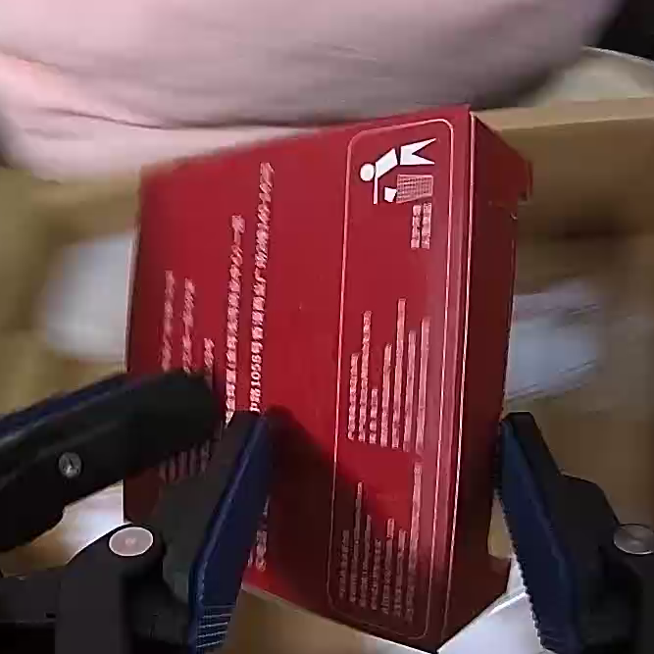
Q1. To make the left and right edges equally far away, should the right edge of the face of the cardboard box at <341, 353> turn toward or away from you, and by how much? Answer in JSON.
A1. {"turn": "away", "degrees": 37}

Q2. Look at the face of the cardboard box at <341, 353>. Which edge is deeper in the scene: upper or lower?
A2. The upper edge

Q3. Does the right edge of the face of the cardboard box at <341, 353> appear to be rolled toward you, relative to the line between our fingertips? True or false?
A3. True

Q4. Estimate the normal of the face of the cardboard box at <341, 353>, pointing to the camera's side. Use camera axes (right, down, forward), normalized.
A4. [-0.61, -0.15, -0.78]

